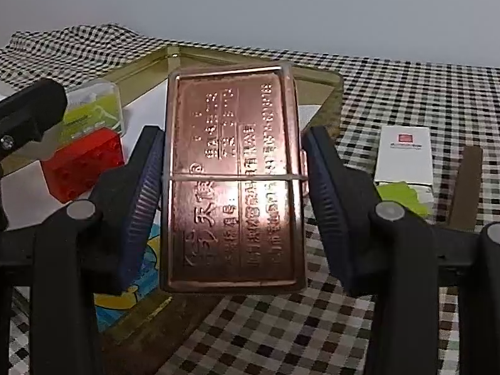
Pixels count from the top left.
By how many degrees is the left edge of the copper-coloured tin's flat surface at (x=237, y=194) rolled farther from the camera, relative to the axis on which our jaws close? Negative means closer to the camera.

5

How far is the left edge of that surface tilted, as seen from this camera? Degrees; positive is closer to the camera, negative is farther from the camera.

-4

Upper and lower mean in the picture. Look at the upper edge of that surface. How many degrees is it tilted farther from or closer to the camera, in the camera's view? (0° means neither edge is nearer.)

farther by 14 degrees

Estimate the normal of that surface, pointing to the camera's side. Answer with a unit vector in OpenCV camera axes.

x=-0.03, y=-0.25, z=-0.97

